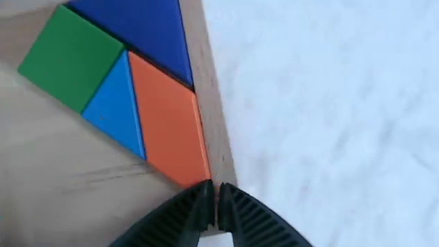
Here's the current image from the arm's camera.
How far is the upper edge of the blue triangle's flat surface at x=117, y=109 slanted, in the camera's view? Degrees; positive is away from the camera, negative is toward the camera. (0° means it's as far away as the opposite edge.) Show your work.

Normal (right, down, forward): x=-0.15, y=-0.02, z=-0.99
Result: 4

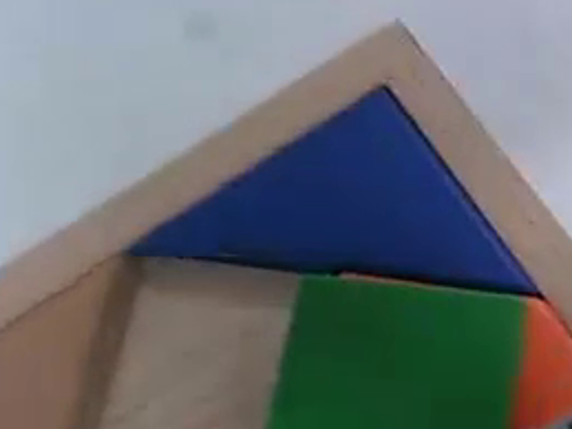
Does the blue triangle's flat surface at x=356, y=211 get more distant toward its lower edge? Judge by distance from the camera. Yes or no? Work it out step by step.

Normal (right, down, forward): x=-0.31, y=-0.35, z=-0.88
Result: No.

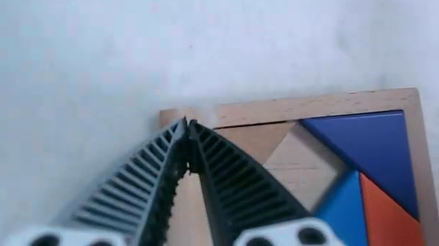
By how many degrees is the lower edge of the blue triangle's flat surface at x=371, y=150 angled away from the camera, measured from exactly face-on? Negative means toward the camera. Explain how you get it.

Normal (right, down, forward): x=0.13, y=0.00, z=-0.99
Result: 3

